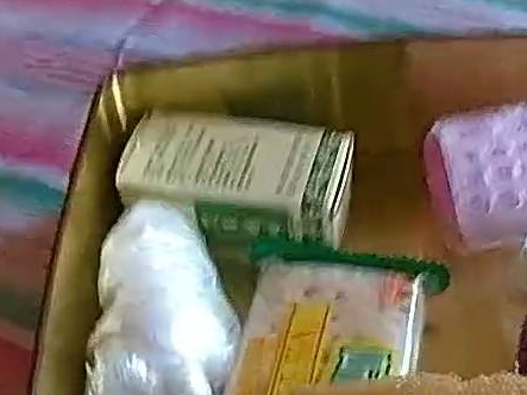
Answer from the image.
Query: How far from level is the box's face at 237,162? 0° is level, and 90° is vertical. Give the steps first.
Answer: Normal (right, down, forward): [-0.11, -0.62, -0.77]
Up: [-0.09, -0.67, -0.74]
Result: 3°
